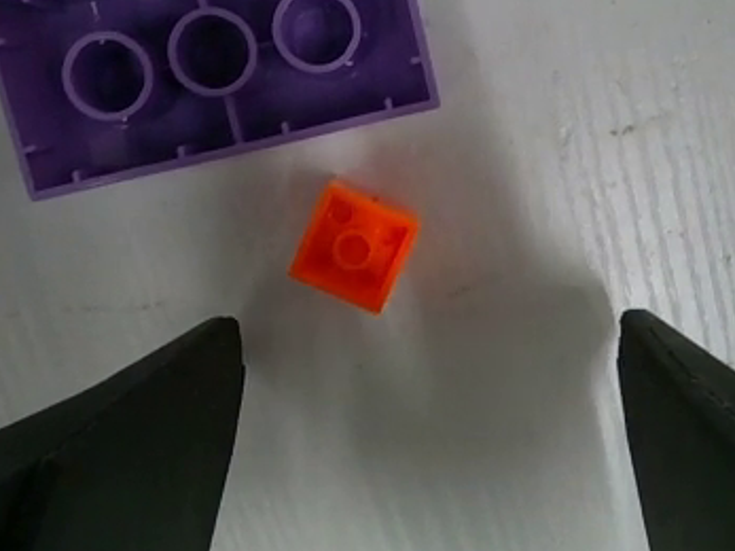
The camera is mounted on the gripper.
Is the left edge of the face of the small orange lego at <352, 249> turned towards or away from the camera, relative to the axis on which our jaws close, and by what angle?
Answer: Towards the camera by 6 degrees.
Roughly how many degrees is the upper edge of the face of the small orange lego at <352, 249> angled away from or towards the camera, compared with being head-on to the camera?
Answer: Towards the camera by 7 degrees.
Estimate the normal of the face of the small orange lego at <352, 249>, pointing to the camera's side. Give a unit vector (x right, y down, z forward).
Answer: (0.00, 0.15, -0.99)
